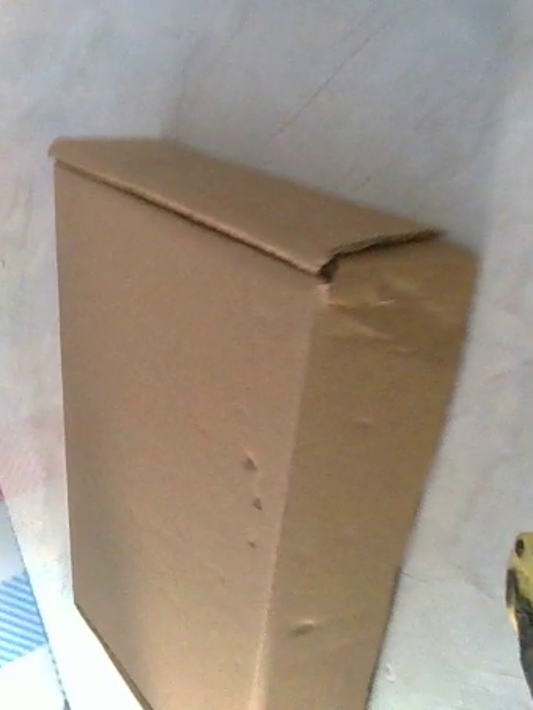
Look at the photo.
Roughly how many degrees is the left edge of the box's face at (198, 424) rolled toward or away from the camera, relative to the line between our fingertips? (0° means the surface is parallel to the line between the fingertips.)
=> 49 degrees away
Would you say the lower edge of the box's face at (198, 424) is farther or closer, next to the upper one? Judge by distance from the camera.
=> farther
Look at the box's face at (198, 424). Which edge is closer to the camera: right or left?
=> right
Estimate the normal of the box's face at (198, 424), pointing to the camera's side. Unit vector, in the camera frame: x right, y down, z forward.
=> (-0.73, 0.25, -0.64)
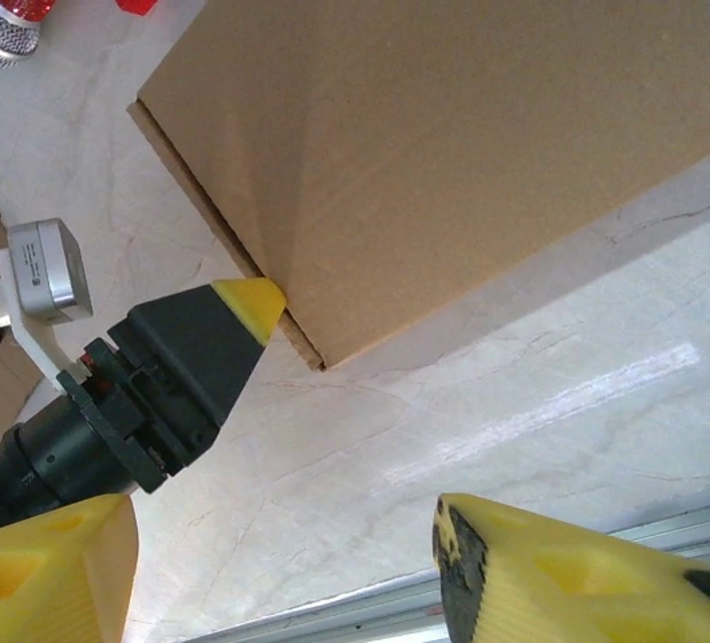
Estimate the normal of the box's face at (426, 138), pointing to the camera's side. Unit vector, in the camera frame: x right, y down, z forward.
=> (-0.26, 0.26, -0.93)
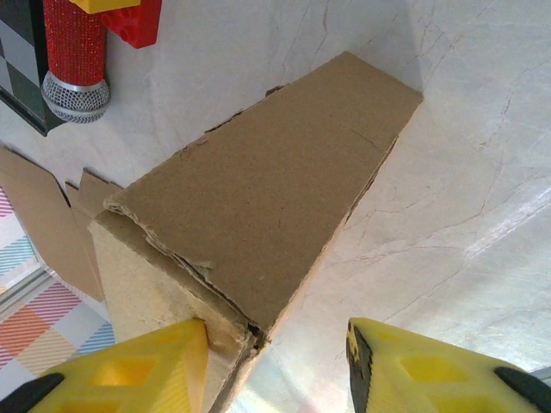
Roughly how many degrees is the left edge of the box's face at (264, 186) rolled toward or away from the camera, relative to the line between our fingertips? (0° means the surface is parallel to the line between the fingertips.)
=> 17 degrees toward
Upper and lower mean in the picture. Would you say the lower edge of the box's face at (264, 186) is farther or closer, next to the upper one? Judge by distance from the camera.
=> closer
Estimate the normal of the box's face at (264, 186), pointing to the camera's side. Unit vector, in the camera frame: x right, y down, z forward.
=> (0.28, -0.62, -0.73)
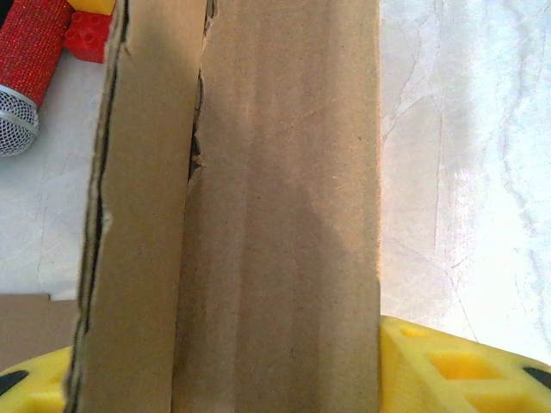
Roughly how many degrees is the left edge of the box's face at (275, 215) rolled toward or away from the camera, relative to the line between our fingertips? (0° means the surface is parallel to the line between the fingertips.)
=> 2 degrees away
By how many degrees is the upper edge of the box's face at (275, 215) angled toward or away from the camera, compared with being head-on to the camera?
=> 7 degrees away
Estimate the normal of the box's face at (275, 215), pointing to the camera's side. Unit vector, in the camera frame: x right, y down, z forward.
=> (-0.03, -0.15, -0.99)
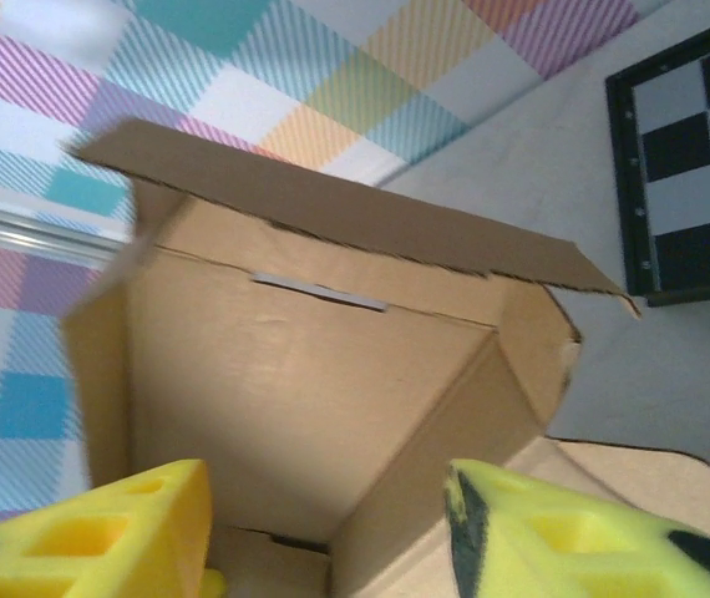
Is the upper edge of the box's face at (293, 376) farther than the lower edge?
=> no
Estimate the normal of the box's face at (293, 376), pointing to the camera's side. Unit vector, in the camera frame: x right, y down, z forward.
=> (-0.01, 0.68, -0.74)
